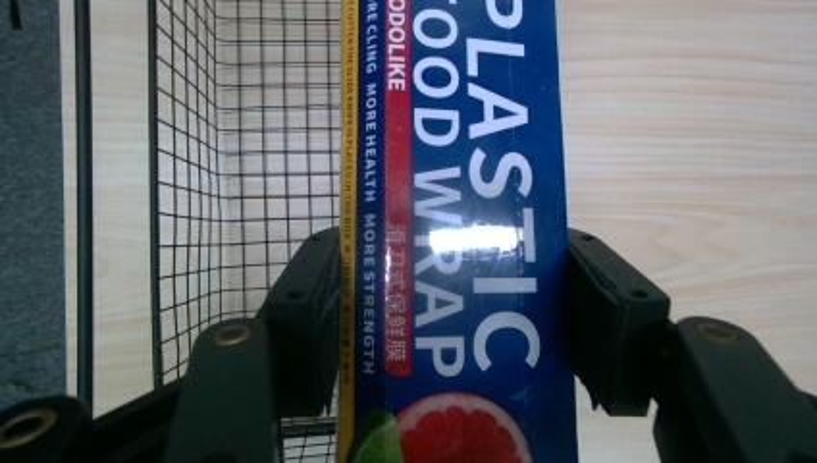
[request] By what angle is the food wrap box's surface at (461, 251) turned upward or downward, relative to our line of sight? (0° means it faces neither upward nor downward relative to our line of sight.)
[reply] upward by 9 deg
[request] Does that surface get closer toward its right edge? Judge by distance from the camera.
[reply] no
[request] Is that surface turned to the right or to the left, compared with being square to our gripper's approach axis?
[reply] to the right
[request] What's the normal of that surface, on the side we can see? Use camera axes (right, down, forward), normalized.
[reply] x=0.17, y=-0.19, z=-0.97
